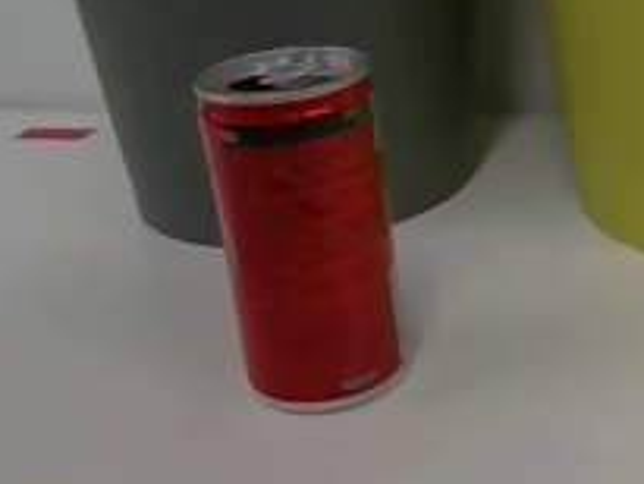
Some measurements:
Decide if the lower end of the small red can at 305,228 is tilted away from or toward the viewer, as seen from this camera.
away from the viewer

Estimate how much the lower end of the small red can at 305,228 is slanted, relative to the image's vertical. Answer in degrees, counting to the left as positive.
-10

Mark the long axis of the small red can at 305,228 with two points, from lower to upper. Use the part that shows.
338,407 and 273,50

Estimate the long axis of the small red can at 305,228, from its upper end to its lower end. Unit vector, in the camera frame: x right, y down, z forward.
(0.16, 0.90, 0.41)

